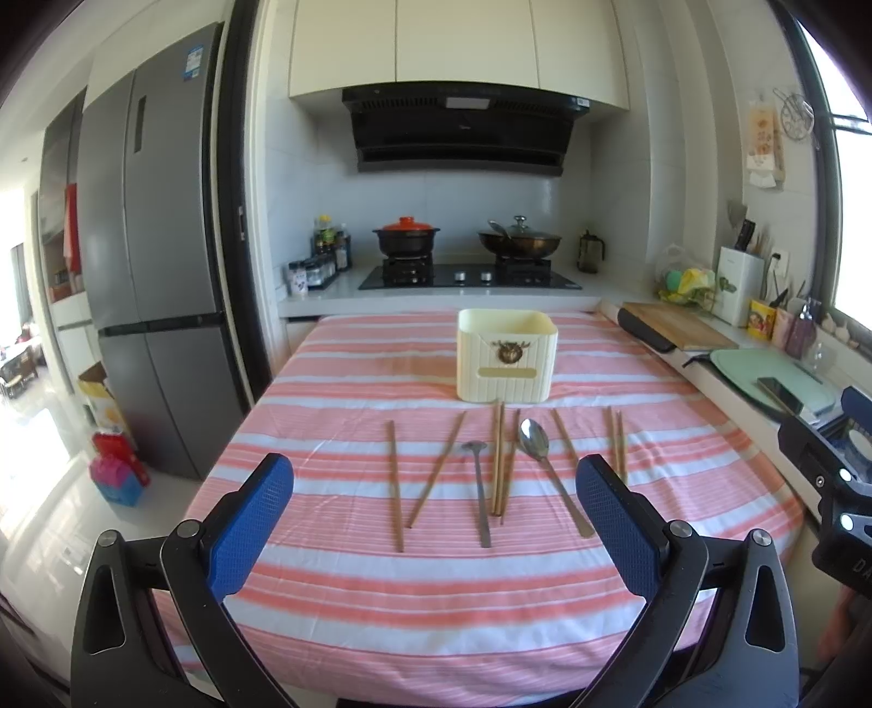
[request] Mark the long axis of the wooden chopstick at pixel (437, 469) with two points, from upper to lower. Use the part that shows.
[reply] (465, 411) and (408, 527)
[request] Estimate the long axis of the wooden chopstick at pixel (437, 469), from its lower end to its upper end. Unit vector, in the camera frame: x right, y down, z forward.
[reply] (0.33, -0.41, 0.85)
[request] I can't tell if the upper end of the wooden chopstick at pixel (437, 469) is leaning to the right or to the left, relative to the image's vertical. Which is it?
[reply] To the right
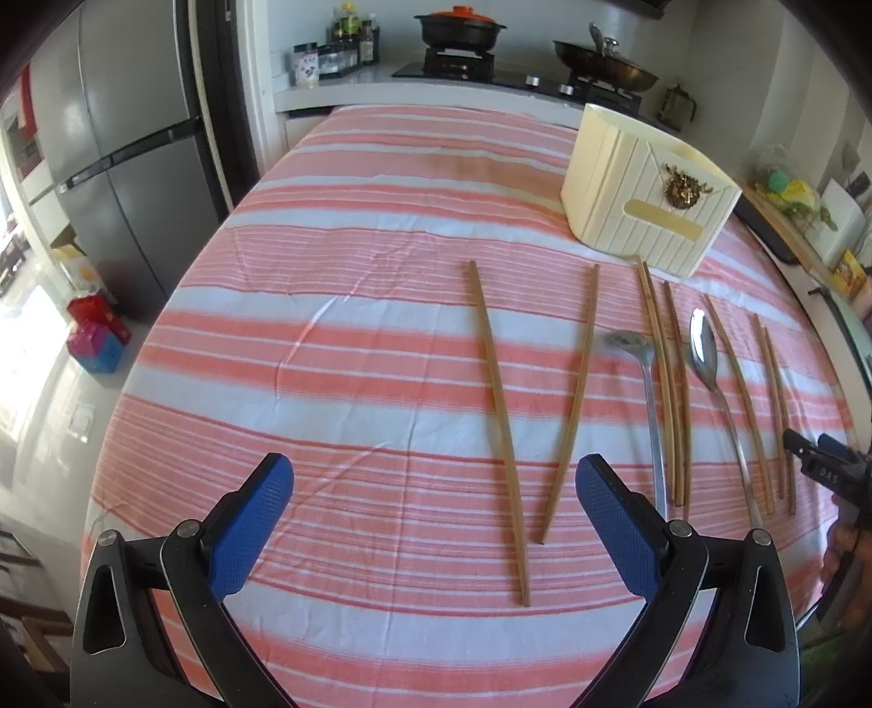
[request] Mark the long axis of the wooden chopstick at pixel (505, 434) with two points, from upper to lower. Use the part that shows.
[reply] (471, 261) and (527, 606)
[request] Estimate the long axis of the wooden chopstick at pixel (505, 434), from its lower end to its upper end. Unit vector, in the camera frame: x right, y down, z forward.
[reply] (-0.07, -0.82, 0.57)
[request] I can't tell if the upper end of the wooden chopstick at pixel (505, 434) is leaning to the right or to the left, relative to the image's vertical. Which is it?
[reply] To the left
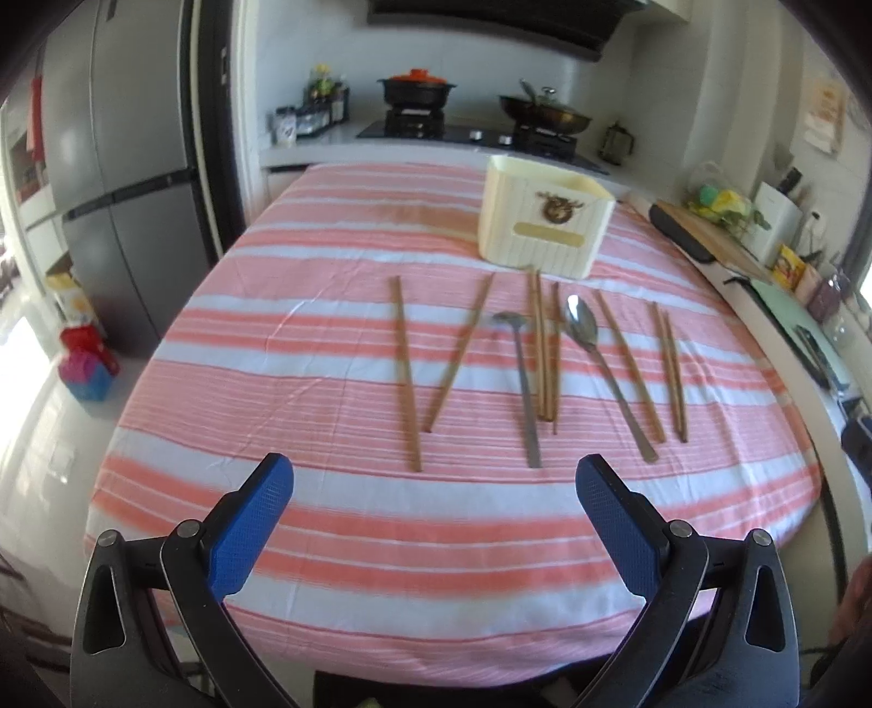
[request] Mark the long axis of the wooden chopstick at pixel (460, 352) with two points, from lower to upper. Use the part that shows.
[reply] (427, 432) and (492, 273)
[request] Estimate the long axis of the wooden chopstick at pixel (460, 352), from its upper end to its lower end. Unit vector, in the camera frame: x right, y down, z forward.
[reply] (-0.32, 0.66, -0.68)
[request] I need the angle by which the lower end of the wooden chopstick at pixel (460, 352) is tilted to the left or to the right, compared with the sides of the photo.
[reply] 22 degrees to the left
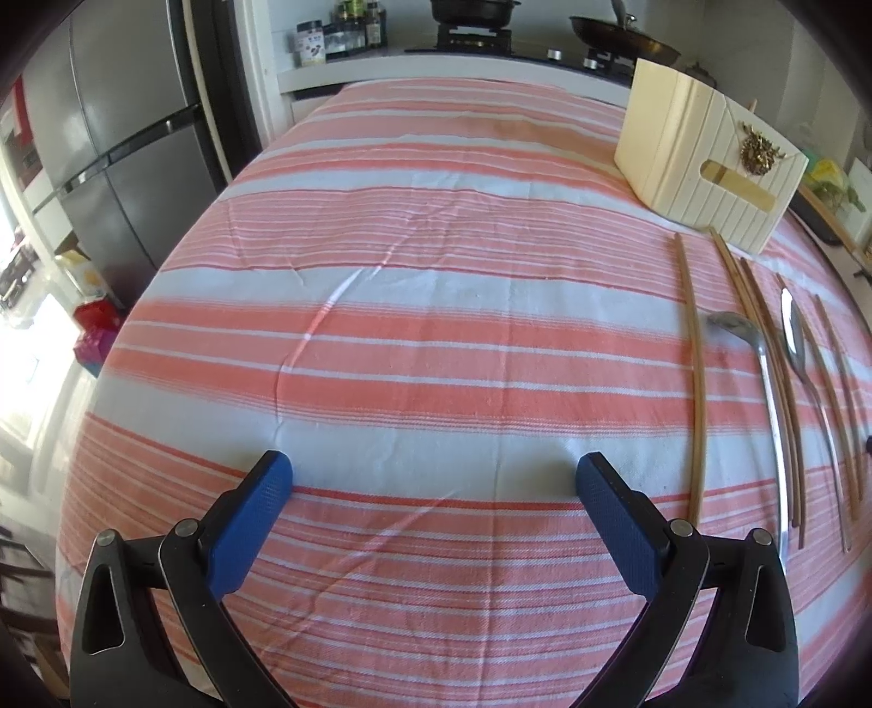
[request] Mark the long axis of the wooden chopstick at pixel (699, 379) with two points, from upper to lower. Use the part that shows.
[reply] (675, 233) and (690, 526)
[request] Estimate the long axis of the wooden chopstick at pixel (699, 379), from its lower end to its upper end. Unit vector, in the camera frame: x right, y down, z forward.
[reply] (0.40, -0.76, 0.52)
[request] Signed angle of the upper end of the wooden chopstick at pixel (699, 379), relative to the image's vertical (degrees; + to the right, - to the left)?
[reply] -3
